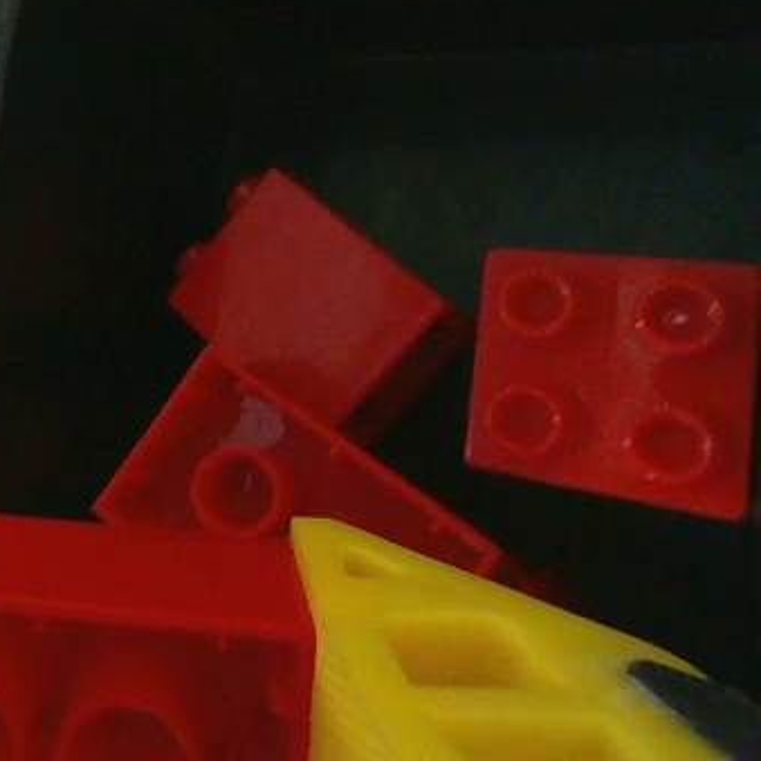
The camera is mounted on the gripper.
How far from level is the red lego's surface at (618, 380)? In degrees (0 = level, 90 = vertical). 7°
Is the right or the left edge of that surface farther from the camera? left
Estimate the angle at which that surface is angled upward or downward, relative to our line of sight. up by 5°
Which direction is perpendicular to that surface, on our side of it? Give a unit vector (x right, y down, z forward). [-0.39, -0.09, -0.92]
